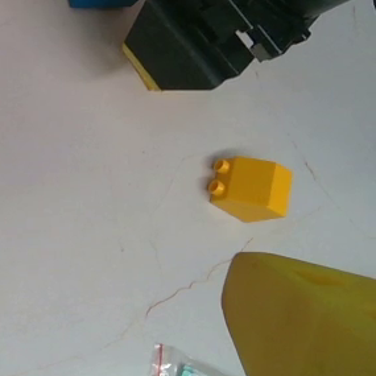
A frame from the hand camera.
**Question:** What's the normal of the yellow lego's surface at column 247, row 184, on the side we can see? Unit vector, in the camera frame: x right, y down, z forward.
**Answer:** [-0.28, -0.39, -0.88]

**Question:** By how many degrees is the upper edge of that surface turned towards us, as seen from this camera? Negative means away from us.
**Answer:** -24

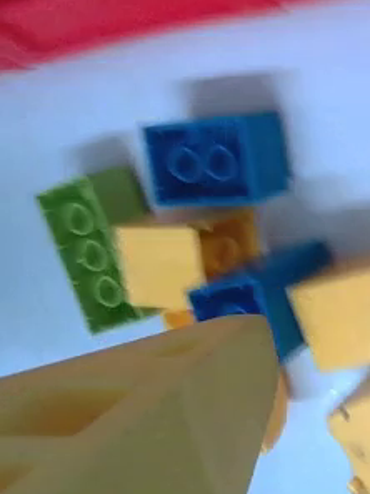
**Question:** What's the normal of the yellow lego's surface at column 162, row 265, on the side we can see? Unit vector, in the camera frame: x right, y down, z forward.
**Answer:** [-0.68, 0.29, -0.67]

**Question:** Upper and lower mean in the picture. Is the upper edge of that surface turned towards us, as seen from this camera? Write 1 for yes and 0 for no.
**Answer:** 1

